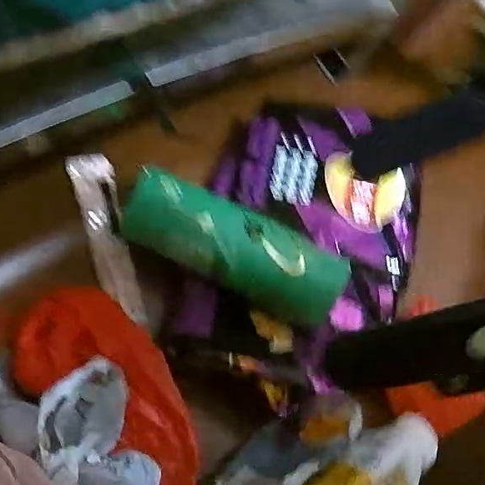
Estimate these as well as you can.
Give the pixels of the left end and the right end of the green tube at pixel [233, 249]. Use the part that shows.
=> [127, 193] and [336, 309]
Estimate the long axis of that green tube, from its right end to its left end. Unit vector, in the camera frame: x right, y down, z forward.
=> [-0.88, -0.47, 0.07]
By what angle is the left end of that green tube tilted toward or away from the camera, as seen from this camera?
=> away by 5°
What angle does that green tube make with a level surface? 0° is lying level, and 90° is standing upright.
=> 15°
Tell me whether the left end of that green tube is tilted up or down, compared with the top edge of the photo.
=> up
